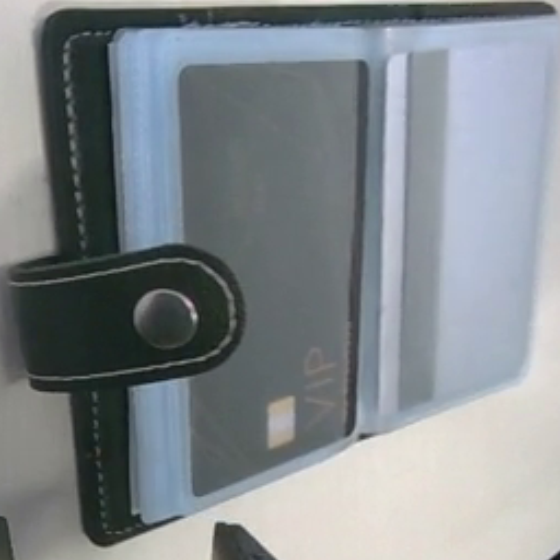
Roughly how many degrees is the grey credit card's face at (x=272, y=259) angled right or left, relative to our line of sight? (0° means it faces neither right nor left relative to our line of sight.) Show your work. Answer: Normal (right, down, forward): (0.71, 0.13, -0.69)
Result: 45 degrees right
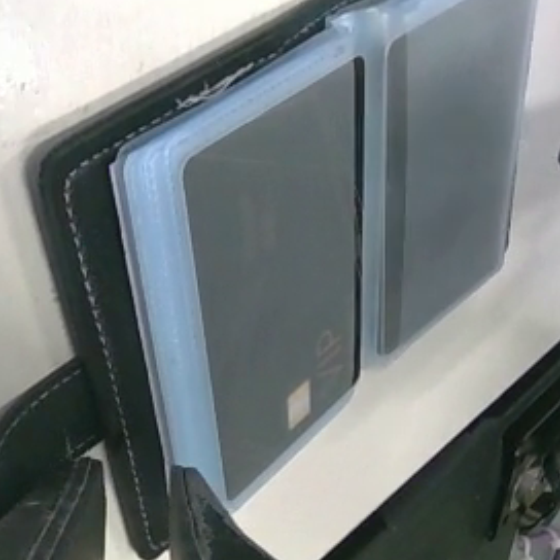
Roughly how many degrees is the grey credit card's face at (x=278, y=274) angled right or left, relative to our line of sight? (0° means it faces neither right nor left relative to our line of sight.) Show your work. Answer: Normal (right, down, forward): (0.78, 0.30, -0.54)
Result: 55 degrees right
